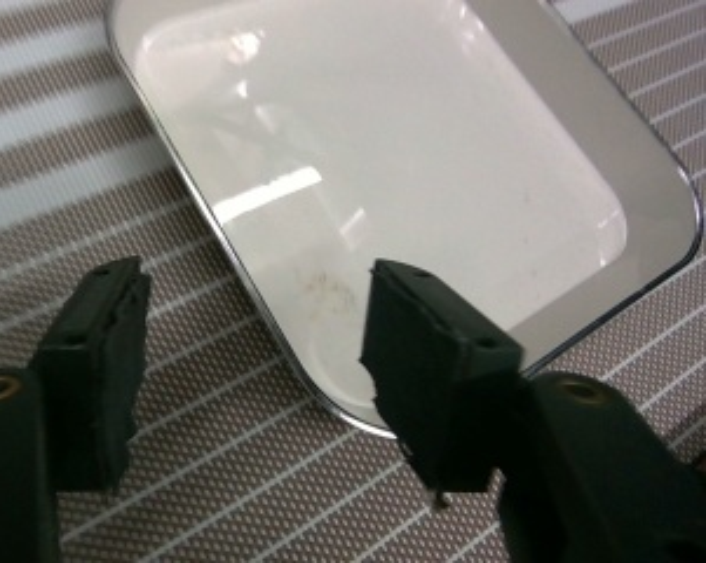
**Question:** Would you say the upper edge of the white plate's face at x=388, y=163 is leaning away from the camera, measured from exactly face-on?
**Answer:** Yes

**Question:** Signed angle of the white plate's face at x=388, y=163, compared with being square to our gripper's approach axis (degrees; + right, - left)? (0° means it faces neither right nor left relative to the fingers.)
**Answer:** 13

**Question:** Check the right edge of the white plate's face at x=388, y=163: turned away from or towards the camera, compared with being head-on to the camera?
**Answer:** Away

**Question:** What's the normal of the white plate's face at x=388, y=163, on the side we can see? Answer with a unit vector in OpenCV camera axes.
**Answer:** x=0.43, y=-0.34, z=-0.84

